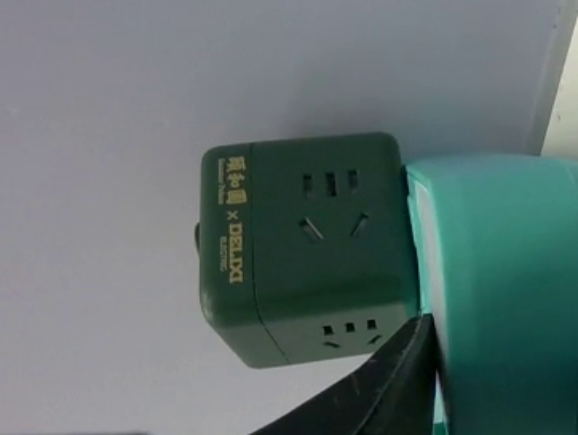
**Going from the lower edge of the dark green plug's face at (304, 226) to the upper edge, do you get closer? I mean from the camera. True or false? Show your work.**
Normal (right, down, forward): (-0.24, -0.41, -0.88)
Result: false

